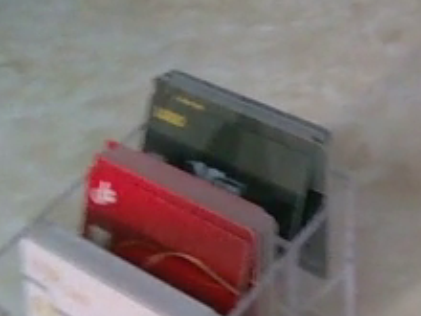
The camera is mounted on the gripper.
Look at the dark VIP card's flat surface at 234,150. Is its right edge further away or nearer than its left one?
nearer
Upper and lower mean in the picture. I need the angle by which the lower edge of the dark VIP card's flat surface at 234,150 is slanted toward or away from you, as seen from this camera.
7° toward me
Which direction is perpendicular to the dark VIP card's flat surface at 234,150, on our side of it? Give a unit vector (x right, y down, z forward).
[-0.74, -0.07, -0.67]
